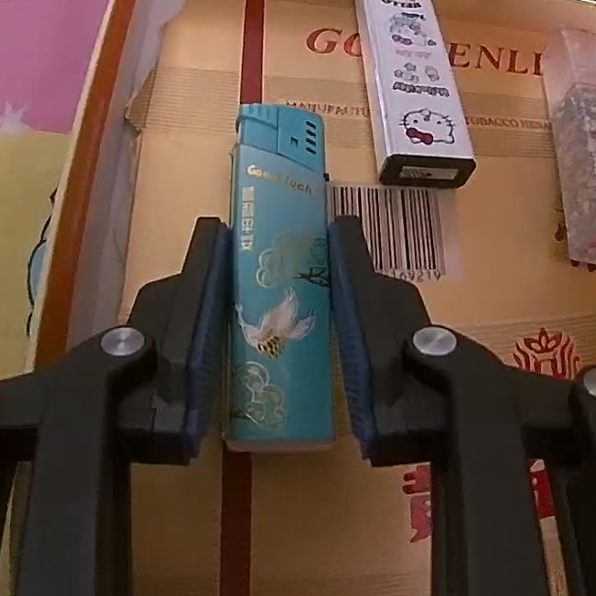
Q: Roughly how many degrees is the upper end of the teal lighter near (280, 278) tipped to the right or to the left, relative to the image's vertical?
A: 1° to the left
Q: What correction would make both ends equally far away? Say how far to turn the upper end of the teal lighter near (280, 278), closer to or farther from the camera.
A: Turn it 18° closer to the camera
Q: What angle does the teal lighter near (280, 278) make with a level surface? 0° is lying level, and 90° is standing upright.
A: 3°
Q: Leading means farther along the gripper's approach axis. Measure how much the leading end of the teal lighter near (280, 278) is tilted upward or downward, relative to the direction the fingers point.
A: 39° upward
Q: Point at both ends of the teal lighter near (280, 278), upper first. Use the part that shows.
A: (277, 103) and (284, 451)
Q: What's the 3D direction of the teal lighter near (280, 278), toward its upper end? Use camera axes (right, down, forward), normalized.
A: x=-0.03, y=-0.97, z=0.25
